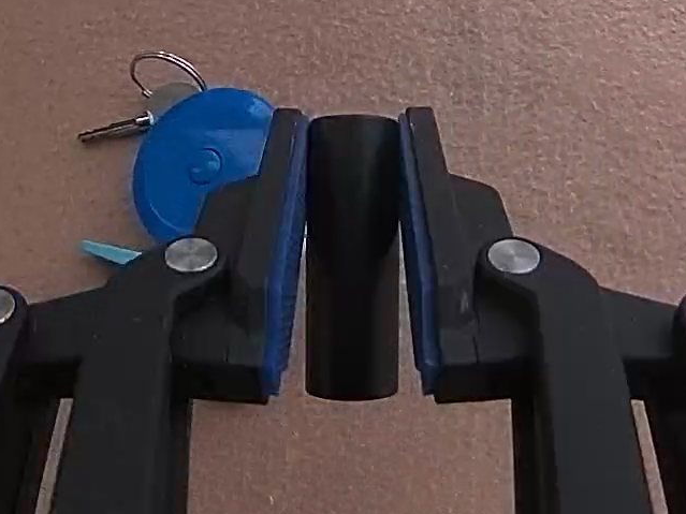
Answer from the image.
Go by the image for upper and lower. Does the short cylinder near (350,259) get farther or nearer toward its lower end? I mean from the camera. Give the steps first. Ends: lower (354,401); upper (347,115)
Axis, upper to lower (right, down, forward): [0.02, 0.99, 0.14]
Result: farther
